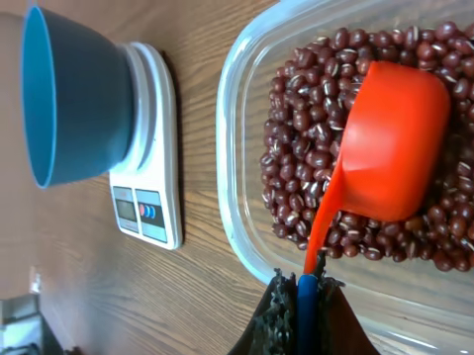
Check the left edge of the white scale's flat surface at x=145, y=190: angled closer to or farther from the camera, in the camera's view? farther
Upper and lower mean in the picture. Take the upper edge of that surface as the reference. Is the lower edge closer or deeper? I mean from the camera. deeper
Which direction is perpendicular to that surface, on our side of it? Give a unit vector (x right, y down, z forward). x=-0.80, y=0.14, z=-0.58
